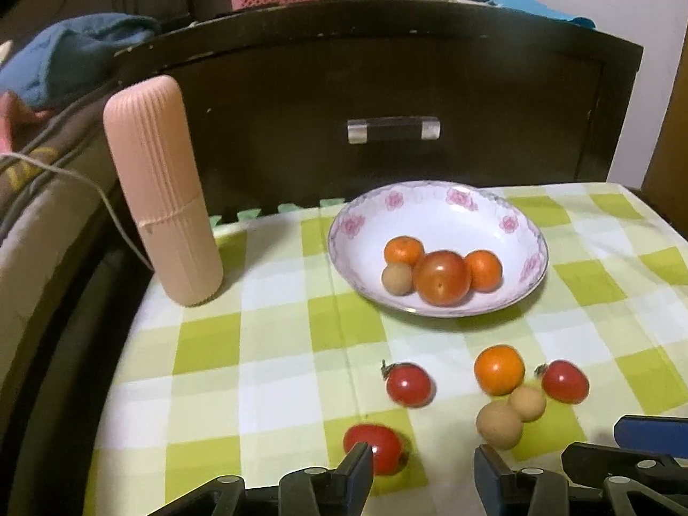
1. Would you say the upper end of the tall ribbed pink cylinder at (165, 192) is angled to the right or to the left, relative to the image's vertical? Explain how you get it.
Ends: upper (144, 80); lower (200, 302)
Result: To the left
